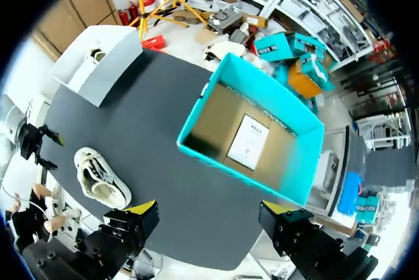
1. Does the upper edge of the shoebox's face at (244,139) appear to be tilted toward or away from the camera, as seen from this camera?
away
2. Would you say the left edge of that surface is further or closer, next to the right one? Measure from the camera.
closer
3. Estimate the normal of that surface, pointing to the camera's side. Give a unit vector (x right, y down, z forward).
[0.19, -0.14, -0.97]
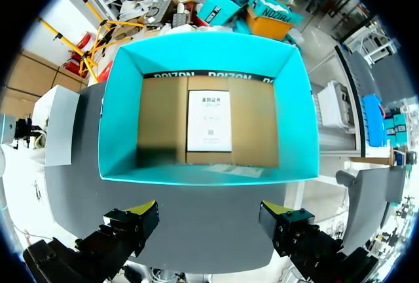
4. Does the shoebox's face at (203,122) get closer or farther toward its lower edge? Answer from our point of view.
closer
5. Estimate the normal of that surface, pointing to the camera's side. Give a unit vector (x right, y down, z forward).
[0.01, -0.09, -1.00]
